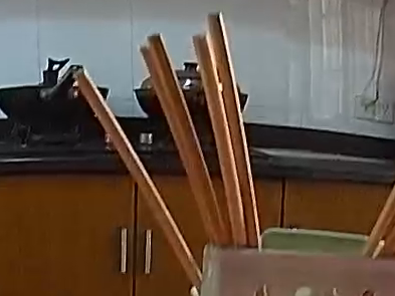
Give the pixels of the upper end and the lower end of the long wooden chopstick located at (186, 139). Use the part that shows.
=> (148, 35) and (220, 245)
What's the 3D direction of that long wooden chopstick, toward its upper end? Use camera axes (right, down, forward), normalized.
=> [-0.28, -0.89, -0.35]
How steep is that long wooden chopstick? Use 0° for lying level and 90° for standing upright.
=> 62 degrees
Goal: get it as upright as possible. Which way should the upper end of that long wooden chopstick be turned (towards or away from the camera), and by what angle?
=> turn it 21 degrees away from the camera
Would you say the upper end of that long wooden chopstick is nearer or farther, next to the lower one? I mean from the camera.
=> nearer
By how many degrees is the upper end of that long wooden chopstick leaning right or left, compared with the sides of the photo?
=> 19 degrees left
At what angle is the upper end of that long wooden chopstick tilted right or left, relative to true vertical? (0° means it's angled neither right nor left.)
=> 20 degrees left
